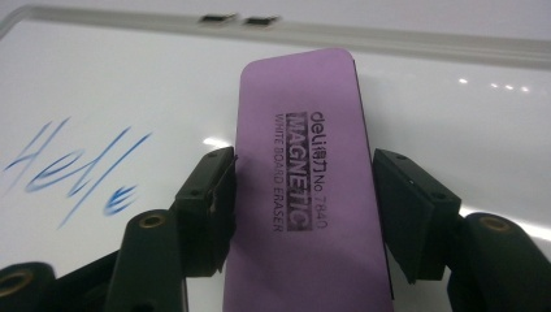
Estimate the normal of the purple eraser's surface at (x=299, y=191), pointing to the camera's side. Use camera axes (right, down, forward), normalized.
[-0.19, -0.39, -0.90]

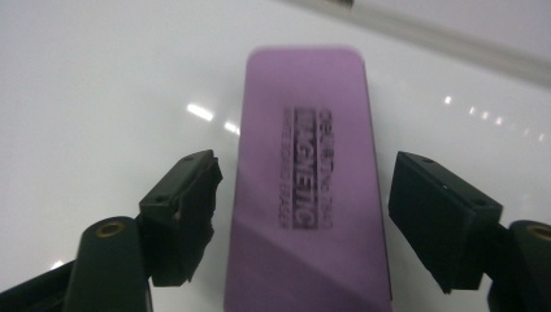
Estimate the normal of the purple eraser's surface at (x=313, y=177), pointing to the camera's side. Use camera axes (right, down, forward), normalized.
[-0.09, -0.39, -0.91]

